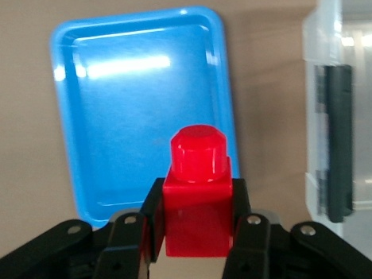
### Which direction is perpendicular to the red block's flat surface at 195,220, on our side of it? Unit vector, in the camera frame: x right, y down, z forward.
x=-0.13, y=0.26, z=-0.96

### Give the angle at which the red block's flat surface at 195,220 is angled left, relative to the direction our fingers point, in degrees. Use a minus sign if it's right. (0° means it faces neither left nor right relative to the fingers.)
2

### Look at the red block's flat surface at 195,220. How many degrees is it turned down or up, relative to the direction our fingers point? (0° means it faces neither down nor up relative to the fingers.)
1° down

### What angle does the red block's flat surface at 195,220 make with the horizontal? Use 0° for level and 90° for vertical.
3°

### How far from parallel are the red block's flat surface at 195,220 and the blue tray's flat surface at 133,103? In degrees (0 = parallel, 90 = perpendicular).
3°

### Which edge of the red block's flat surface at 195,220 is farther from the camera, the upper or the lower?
The lower edge

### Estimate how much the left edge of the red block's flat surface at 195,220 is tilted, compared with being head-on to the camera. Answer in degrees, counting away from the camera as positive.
6

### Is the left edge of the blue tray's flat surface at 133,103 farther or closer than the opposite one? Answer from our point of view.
Farther

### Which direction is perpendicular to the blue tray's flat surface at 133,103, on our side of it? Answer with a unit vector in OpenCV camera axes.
x=-0.08, y=0.24, z=-0.97

